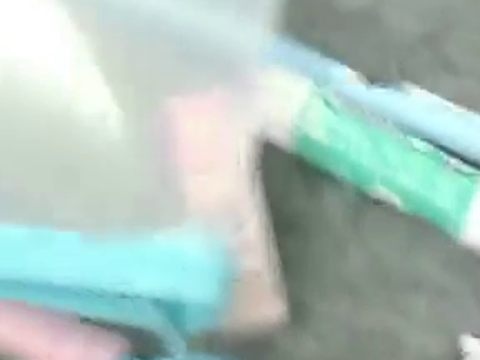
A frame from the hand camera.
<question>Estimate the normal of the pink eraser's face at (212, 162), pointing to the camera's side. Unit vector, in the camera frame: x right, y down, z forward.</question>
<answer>[0.05, -0.39, -0.92]</answer>
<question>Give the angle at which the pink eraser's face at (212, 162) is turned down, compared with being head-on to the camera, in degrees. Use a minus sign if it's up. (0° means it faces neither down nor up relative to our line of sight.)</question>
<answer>-24</answer>
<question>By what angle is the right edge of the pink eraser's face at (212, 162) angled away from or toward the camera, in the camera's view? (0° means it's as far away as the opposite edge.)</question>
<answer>Away by 2°</answer>
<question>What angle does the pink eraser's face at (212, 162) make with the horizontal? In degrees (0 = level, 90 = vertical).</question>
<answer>1°</answer>
